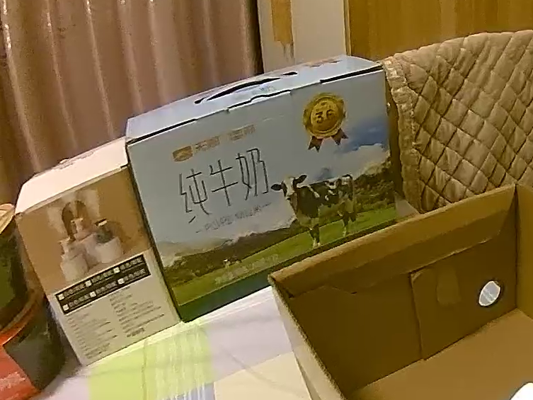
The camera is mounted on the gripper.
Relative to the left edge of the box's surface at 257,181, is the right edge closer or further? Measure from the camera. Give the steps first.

Normal (right, down, forward): x=0.26, y=0.32, z=-0.91
Result: Further

